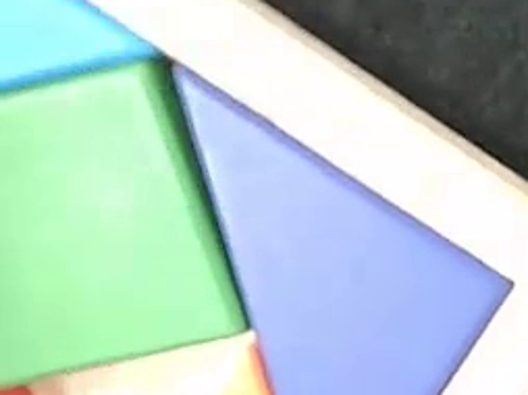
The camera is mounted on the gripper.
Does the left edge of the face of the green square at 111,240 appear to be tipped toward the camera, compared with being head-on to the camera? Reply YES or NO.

NO

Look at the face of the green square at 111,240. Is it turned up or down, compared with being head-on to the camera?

Down

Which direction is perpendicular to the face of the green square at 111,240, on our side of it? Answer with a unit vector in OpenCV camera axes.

(-0.41, 0.15, -0.90)

